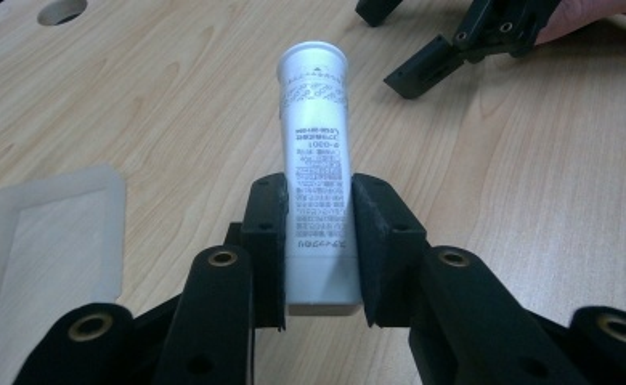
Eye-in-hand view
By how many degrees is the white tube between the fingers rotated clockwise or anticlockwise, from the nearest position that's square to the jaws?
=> 3° anticlockwise
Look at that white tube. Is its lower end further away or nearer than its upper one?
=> nearer
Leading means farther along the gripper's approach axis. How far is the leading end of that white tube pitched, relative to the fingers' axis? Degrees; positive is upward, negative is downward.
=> 50
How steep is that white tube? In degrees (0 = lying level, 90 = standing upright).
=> 9°
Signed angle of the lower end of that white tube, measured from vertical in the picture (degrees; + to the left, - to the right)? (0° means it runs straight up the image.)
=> -5
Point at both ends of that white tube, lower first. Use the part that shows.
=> (328, 314) and (306, 42)
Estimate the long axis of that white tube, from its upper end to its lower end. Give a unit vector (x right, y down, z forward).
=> (0.07, 0.92, -0.38)
